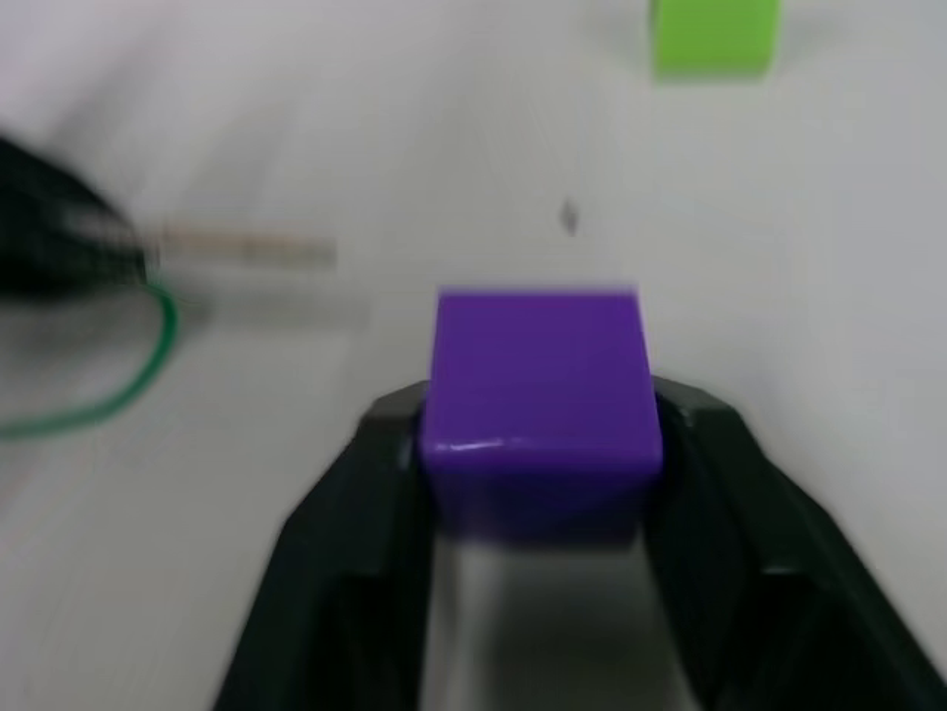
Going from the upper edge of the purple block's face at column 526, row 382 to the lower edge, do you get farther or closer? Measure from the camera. Closer
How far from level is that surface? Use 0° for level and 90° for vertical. 5 deg
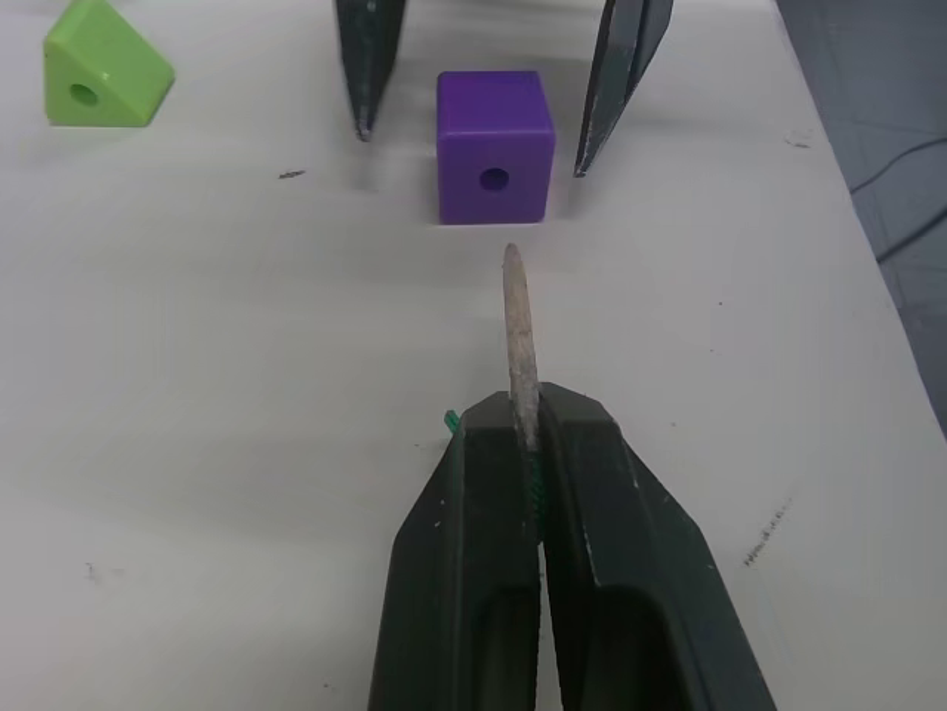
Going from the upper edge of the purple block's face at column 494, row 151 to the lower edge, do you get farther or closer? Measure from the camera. Farther
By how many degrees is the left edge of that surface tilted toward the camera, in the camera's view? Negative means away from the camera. 4
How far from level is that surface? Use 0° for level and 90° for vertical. 88 deg
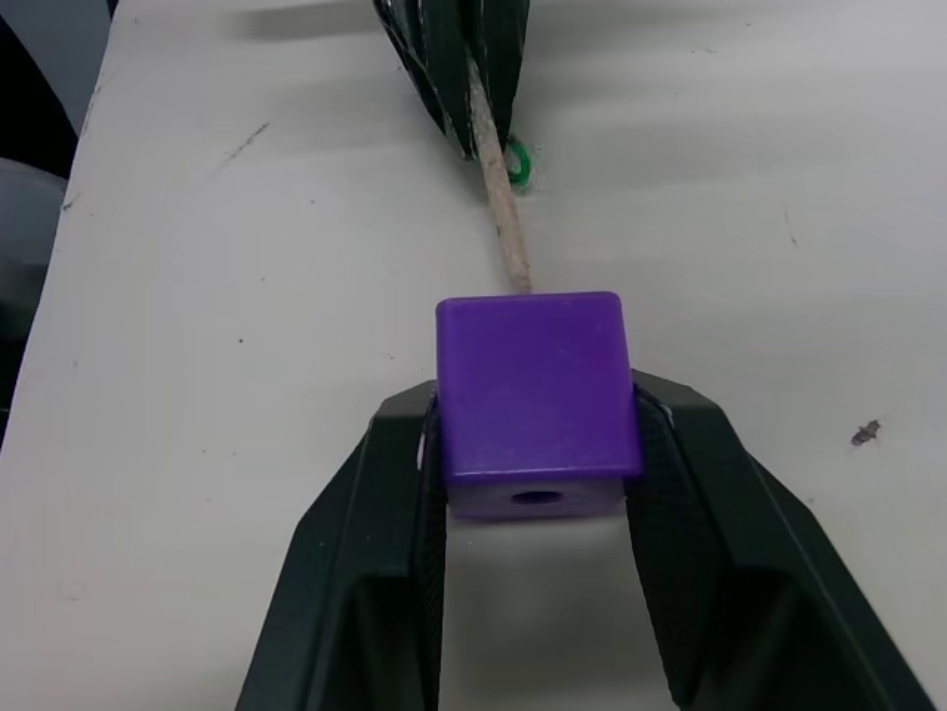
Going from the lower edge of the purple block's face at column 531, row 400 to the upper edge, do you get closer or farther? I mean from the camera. Farther
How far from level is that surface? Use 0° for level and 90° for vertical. 2 deg
